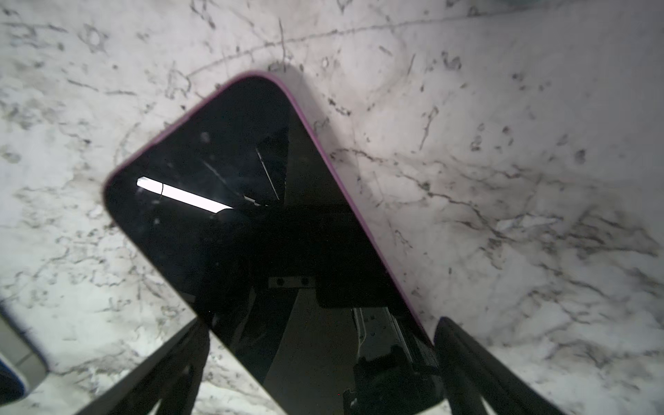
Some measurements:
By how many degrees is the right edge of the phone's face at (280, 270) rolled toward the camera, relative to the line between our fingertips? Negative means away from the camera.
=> 0
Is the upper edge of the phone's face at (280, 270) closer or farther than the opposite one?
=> Closer.
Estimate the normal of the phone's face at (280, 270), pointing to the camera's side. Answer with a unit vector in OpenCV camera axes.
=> (0.05, 0.32, -0.94)
